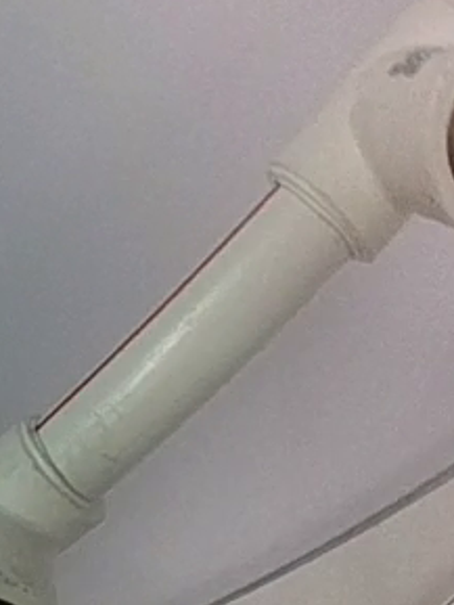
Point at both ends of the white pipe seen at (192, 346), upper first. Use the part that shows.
(316, 211) and (62, 474)
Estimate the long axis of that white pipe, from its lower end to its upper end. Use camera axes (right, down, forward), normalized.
(0.69, -0.71, 0.11)
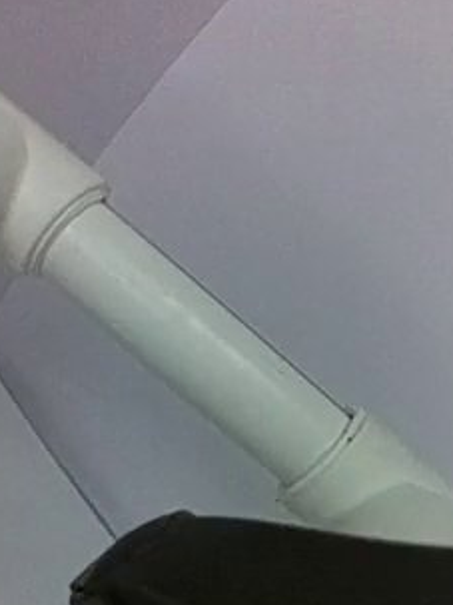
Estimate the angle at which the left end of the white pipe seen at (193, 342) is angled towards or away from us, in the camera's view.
away by 2 deg
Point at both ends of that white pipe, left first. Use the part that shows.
(61, 230) and (324, 455)
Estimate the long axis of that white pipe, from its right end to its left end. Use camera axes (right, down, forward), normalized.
(-0.75, -0.66, 0.04)
